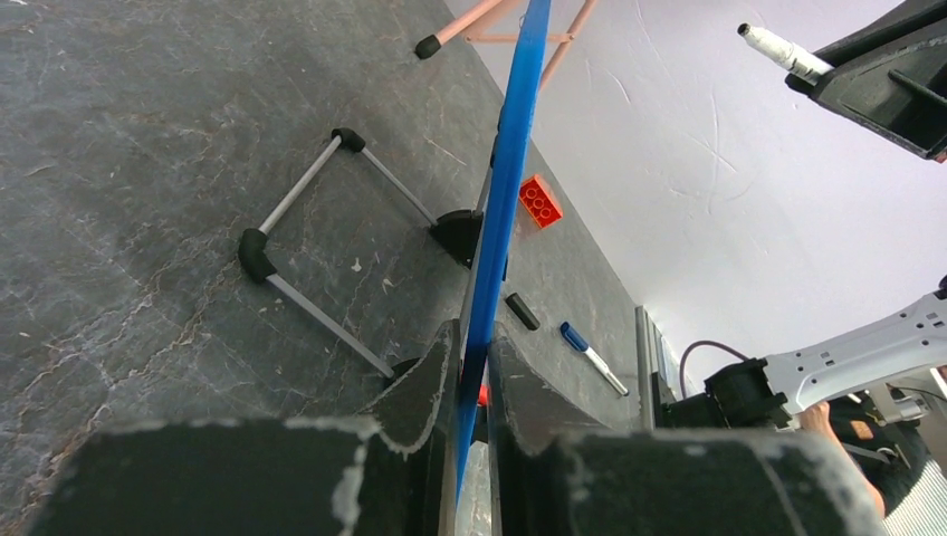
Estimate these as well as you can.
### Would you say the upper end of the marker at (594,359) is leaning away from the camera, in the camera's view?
no

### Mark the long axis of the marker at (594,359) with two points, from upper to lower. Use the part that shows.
(562,324) and (627,395)

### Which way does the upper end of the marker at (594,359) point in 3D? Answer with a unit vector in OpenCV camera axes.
x=-0.61, y=-0.62, z=-0.49

